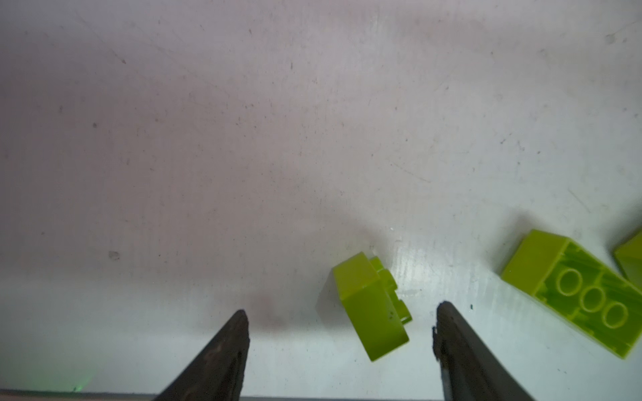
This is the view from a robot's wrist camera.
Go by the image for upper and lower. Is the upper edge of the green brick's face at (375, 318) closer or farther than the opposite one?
closer
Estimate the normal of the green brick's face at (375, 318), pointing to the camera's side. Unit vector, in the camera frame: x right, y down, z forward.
[0.05, 0.11, -0.99]
